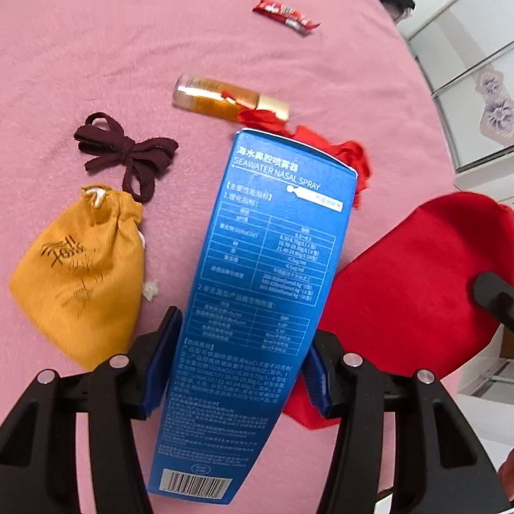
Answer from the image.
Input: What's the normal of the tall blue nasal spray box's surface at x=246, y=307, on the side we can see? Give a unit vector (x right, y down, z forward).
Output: (0.16, 0.09, -0.98)
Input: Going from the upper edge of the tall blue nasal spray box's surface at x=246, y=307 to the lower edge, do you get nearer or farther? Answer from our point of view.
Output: farther
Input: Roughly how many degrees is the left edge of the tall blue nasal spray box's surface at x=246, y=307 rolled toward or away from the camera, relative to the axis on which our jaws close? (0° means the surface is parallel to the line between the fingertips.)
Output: 4 degrees toward
